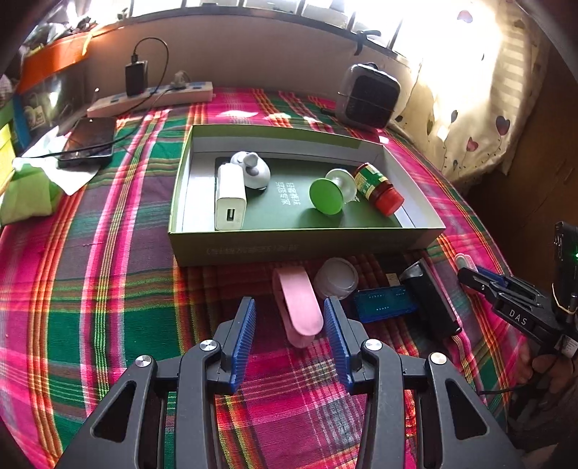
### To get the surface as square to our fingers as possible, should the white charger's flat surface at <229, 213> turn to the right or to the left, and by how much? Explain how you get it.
Normal (right, down, forward): [0.17, 0.75, -0.64]
Fingers: [-0.01, -0.22, 0.98]
Result: turn it to the left by 12 degrees

